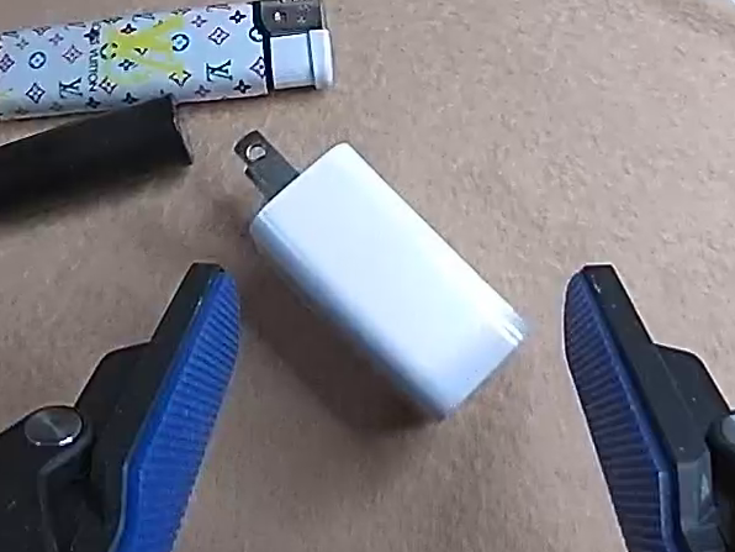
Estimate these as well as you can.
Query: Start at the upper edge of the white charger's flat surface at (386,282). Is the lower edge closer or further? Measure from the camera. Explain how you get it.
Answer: Normal (right, down, forward): x=-0.02, y=-0.21, z=-0.98
Result: closer
